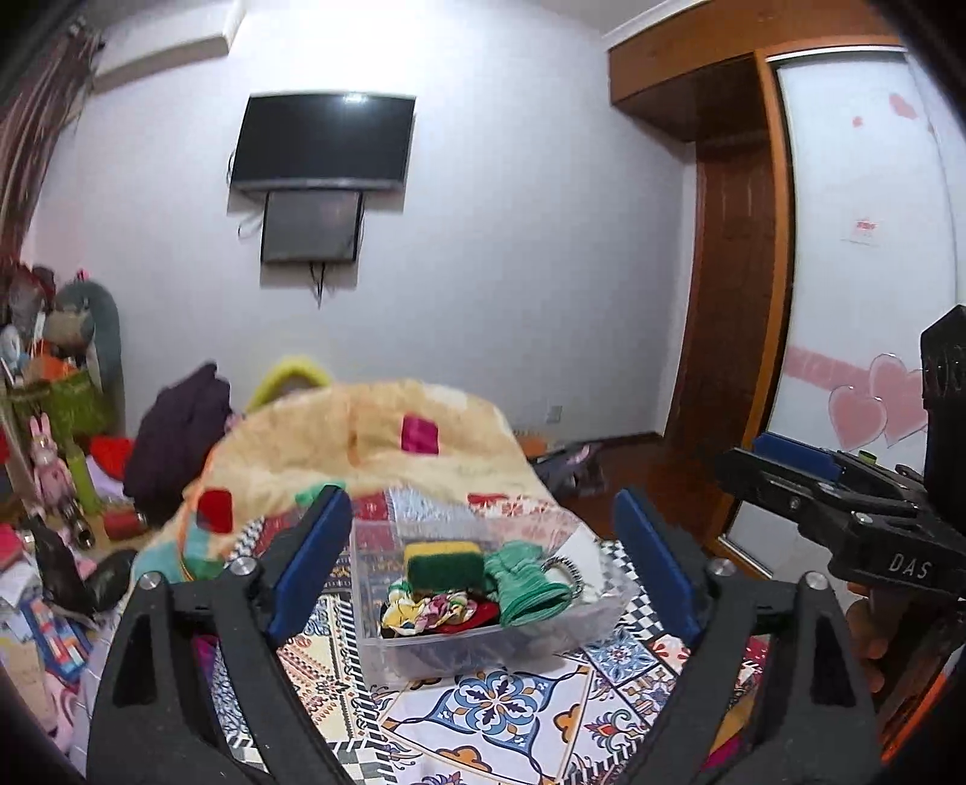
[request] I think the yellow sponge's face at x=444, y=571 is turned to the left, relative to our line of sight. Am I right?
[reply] nope
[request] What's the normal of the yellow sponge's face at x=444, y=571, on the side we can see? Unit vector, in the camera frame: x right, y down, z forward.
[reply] x=0.28, y=0.03, z=-0.96
